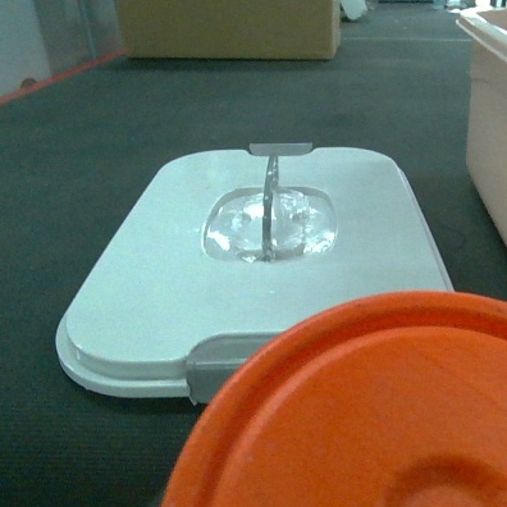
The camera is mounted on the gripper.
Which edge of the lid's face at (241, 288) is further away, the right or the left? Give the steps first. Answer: Normal (right, down, forward): x=-0.09, y=-0.86, z=-0.50
Result: left
